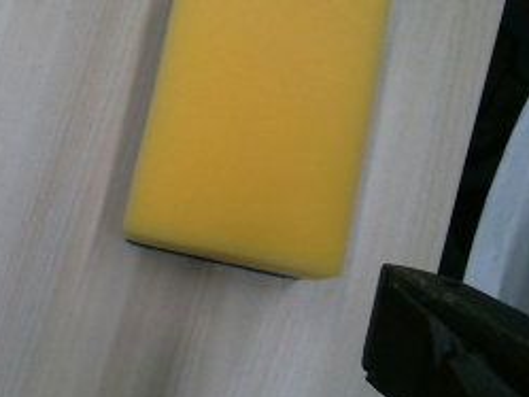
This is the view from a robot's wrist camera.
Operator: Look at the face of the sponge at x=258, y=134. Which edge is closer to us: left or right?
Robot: the left edge
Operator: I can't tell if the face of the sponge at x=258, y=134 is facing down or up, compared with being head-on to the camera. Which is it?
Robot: up
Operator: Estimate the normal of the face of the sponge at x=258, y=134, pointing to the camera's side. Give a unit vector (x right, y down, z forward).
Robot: (0.26, -0.20, -0.94)
